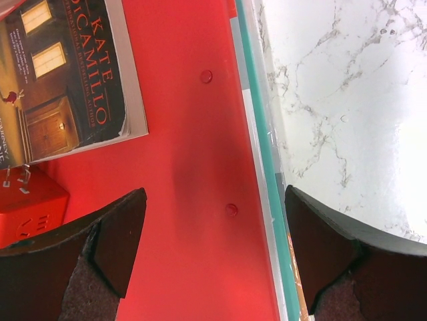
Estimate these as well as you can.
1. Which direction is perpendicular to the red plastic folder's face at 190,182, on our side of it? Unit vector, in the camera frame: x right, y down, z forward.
x=-0.46, y=0.14, z=-0.88
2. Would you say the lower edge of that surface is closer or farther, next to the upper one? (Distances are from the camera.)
Farther.
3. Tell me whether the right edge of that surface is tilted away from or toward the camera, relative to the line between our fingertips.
Toward the camera.
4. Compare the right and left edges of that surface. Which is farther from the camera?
The left edge.
